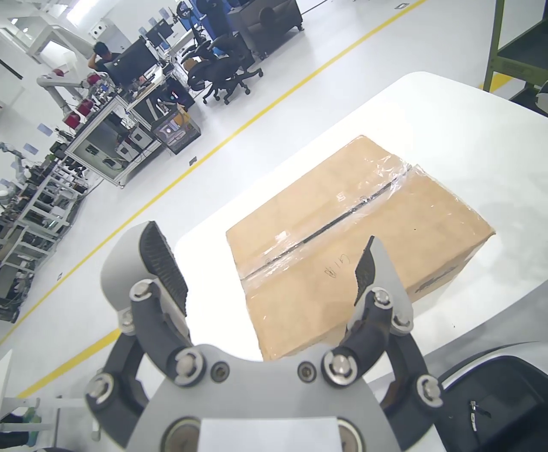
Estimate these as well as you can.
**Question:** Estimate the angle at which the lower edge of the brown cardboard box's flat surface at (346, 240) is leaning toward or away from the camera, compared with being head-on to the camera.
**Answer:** 26 degrees toward

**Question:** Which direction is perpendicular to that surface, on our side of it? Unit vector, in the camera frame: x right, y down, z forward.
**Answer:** (-0.39, -0.49, -0.78)

